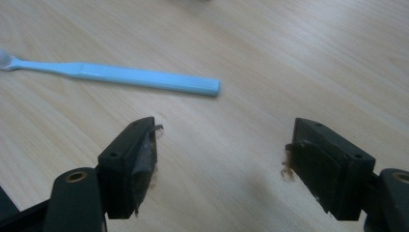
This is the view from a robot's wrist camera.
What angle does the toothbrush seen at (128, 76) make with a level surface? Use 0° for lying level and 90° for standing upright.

1°

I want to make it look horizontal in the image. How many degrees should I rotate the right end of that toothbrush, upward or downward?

Turn it up by 7°

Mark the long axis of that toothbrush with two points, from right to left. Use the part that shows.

(219, 87) and (0, 61)

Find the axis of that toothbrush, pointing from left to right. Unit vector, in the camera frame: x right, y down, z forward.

x=0.99, y=0.13, z=-0.07

